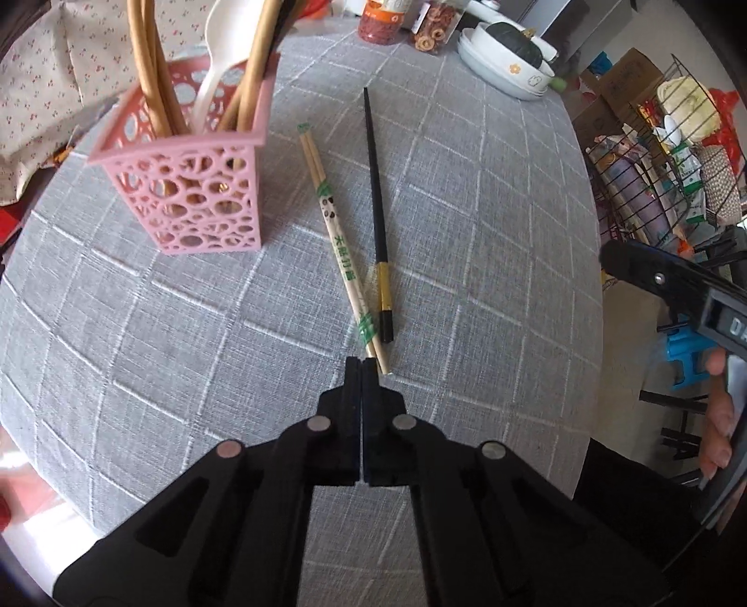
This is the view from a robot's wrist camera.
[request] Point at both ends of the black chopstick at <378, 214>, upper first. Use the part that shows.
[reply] <365, 87> and <387, 342>
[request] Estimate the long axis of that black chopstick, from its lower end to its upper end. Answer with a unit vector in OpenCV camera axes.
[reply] (-0.06, -0.97, 0.23)
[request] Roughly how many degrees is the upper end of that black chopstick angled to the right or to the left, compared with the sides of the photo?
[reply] 5° left.
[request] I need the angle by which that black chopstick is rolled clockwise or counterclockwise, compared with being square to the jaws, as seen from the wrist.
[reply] 3° CCW.
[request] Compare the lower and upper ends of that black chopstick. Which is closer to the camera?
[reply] Lower.
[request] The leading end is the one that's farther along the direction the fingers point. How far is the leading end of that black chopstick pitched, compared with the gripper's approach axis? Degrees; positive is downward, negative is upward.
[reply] -59
